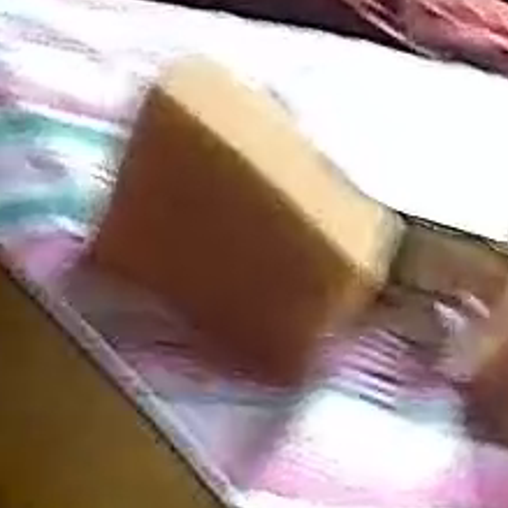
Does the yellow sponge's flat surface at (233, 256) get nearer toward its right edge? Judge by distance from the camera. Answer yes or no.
yes
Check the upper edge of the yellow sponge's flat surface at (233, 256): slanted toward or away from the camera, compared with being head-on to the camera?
toward
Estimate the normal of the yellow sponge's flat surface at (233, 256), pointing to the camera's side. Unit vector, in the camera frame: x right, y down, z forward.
[-0.28, 0.25, -0.93]
